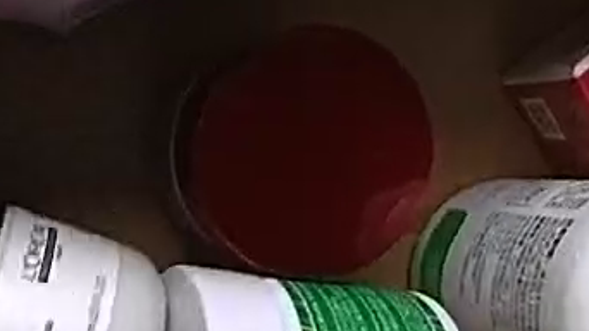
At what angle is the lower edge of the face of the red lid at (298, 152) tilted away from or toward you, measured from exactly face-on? 1° away from me.
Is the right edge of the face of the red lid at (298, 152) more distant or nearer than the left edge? More distant.
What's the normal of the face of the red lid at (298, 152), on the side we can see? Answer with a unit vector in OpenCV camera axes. [0.31, 0.03, -0.95]
